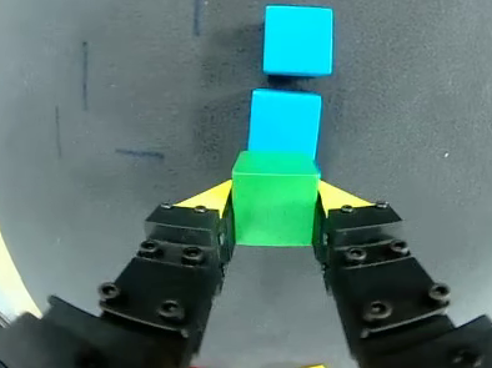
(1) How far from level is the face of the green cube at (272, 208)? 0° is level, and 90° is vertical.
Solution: 4°
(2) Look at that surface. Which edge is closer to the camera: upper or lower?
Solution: upper
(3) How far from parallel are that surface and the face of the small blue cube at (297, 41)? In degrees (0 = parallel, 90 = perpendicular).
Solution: 3°
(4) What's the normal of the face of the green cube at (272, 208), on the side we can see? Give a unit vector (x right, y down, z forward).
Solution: (-0.10, 0.31, -0.95)
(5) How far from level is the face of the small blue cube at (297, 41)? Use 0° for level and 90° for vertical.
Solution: 1°
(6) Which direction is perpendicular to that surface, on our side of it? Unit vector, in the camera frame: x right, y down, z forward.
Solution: (-0.12, 0.36, -0.93)
